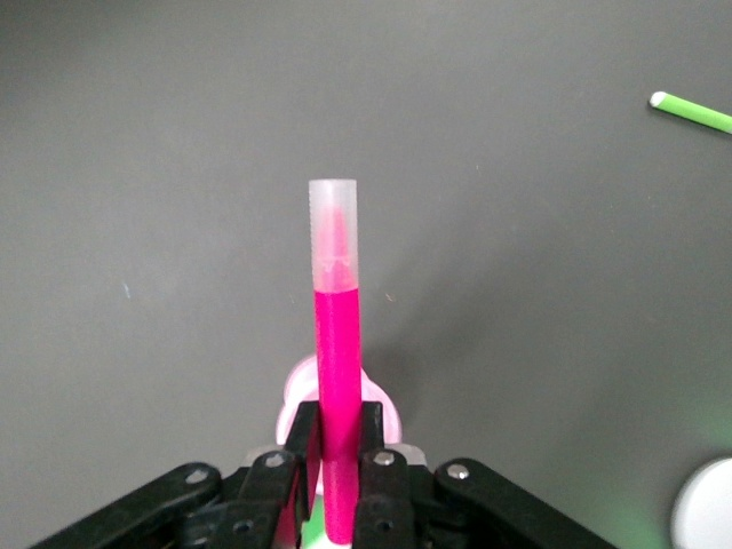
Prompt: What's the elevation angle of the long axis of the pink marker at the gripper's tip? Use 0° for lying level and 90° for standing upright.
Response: 4°

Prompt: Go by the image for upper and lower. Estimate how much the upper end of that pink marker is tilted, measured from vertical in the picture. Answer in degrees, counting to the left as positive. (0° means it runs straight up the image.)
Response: 2

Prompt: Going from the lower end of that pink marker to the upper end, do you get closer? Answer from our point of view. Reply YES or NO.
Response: YES

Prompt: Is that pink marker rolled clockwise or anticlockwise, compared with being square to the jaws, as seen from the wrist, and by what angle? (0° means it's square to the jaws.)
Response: 0°

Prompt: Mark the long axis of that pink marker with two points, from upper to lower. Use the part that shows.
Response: (x=332, y=180) and (x=344, y=544)

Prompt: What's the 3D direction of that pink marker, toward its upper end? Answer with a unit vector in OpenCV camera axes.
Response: x=-0.03, y=-0.99, z=-0.10

